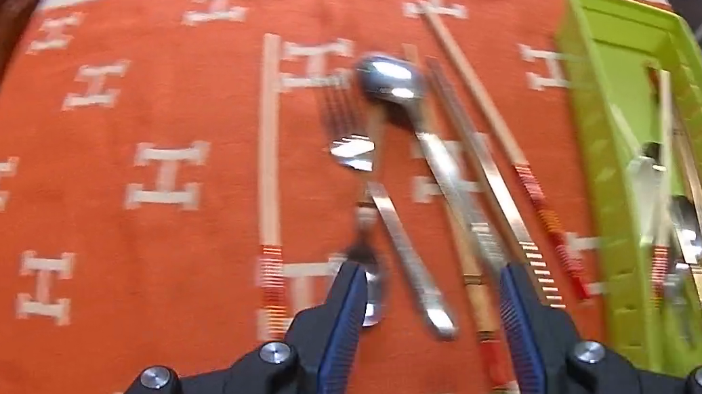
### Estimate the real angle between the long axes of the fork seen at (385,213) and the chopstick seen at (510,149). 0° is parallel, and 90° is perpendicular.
3°.

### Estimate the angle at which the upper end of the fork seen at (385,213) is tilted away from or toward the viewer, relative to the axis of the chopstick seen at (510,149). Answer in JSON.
{"direction": "none", "degrees": 0}

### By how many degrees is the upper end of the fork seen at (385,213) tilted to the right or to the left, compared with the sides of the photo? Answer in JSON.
{"direction": "left", "degrees": 26}

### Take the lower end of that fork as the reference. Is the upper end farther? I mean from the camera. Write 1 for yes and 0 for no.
1

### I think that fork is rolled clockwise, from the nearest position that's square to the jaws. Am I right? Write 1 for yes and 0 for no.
0

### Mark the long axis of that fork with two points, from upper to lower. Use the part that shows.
(324,83) and (451,339)

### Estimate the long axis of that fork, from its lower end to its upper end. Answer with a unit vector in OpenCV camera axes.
[-0.39, -0.85, 0.36]

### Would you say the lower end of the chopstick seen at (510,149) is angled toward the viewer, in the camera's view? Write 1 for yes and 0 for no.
1

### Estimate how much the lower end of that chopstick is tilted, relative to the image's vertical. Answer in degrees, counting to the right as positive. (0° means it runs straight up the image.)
29

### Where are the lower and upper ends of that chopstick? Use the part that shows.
(589,298) and (425,3)

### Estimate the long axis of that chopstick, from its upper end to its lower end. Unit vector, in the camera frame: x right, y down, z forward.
[0.33, 0.87, -0.36]

